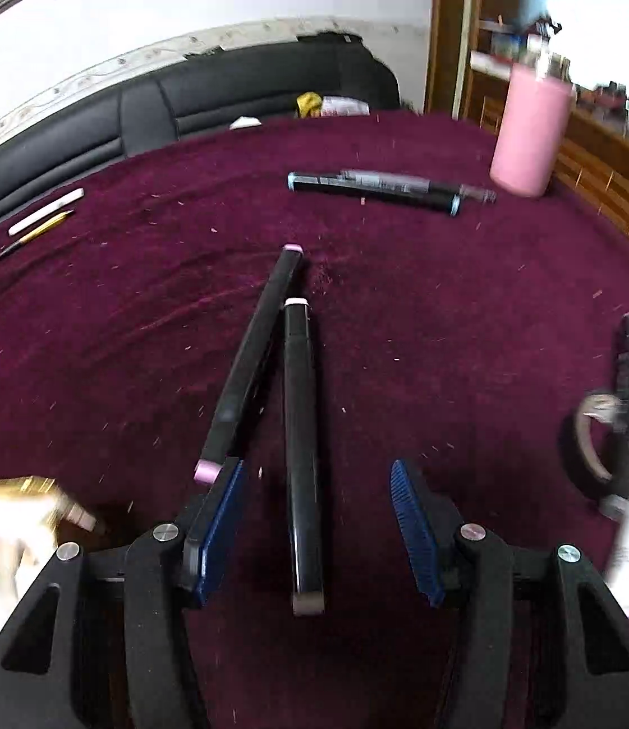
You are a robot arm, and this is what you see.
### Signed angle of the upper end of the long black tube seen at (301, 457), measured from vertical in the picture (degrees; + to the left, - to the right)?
3

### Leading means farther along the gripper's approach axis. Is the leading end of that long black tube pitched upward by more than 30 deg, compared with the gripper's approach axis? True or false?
True

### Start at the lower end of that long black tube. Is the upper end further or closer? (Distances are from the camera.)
Further

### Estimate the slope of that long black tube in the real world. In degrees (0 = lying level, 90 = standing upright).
0 deg

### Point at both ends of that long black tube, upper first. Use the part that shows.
(295, 298) and (310, 614)

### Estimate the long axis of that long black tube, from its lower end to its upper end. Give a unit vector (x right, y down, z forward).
(-0.06, -0.83, 0.55)

